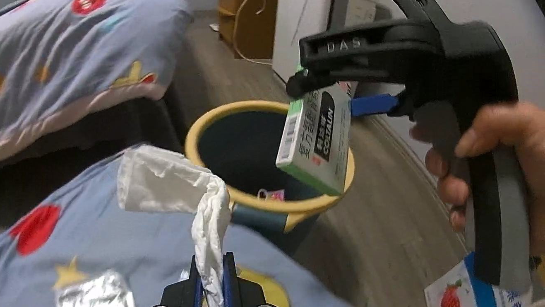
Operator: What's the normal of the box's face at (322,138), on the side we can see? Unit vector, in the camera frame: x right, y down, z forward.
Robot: x=0.64, y=-0.15, z=-0.75
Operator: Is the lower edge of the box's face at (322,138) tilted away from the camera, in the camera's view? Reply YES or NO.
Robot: NO
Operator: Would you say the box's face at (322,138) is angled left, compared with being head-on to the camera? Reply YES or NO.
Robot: NO
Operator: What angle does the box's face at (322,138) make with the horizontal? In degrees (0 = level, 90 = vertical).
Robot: 46 degrees
